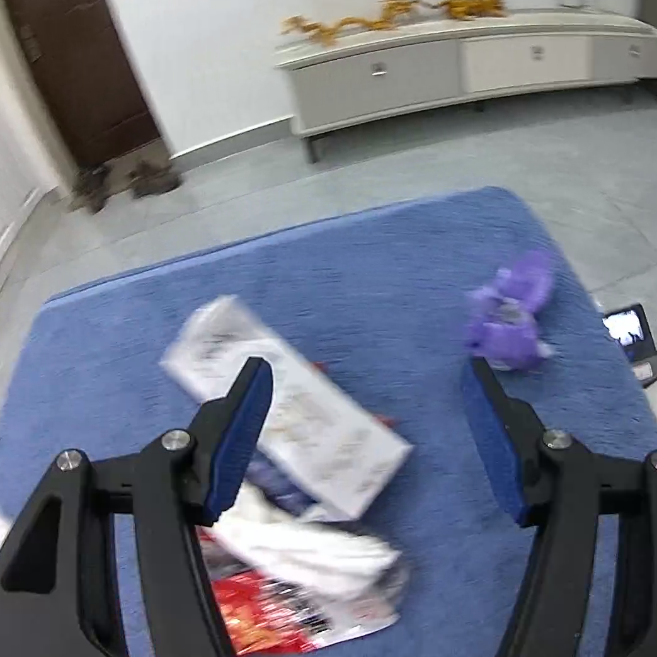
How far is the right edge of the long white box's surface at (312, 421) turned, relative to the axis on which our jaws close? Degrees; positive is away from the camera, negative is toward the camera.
18
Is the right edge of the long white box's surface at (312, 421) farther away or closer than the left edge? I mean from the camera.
farther away
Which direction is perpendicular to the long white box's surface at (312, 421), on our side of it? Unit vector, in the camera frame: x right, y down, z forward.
(0.23, -0.29, -0.93)
